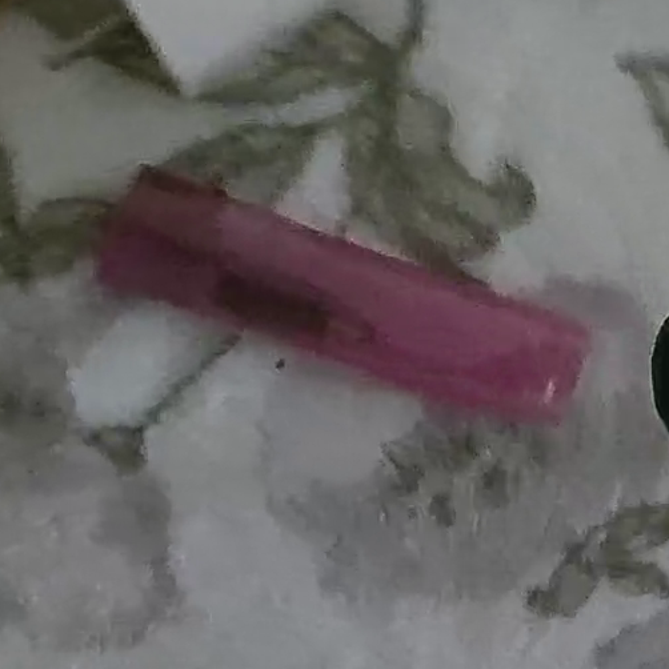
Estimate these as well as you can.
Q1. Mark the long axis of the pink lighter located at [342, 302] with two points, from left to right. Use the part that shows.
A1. [112, 209] and [576, 383]

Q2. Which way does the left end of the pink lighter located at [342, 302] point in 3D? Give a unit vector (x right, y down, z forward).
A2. [-0.92, -0.34, -0.20]

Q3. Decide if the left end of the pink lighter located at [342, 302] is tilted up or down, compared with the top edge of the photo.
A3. up

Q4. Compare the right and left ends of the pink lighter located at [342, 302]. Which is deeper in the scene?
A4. the right end

